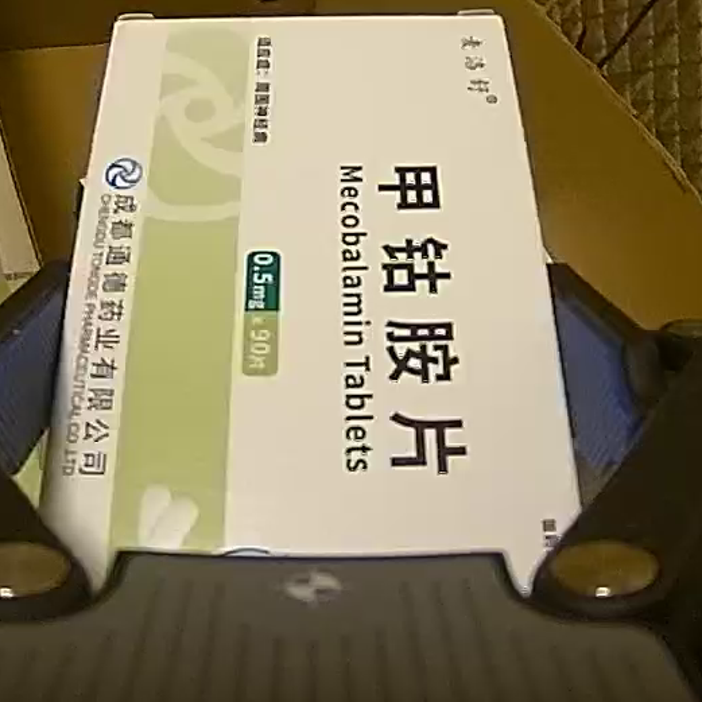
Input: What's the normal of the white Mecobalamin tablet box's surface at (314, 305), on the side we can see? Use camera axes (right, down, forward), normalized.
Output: [0.04, -0.47, -0.88]
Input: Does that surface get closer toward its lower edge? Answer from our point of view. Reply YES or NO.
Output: YES
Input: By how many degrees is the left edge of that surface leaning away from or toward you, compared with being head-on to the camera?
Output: 1° toward.
